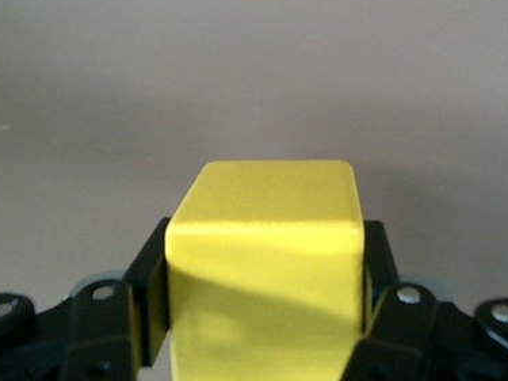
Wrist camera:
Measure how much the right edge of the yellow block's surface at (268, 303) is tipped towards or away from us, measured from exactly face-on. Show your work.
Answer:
Normal (right, down, forward): [-0.09, 0.34, -0.94]
Result: towards by 4°
